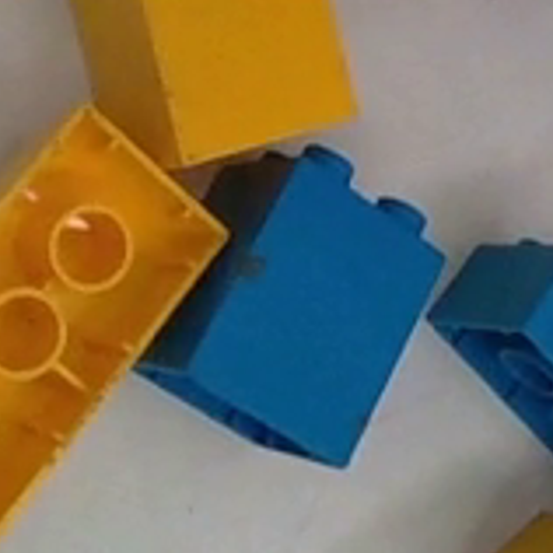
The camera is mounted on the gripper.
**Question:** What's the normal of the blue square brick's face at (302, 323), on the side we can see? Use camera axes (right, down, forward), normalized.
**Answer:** x=0.43, y=0.02, z=-0.90

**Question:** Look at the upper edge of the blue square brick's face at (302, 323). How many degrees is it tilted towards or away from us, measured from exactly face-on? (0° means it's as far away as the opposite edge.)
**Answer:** towards by 3°

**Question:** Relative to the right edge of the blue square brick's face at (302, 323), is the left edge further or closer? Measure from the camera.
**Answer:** closer

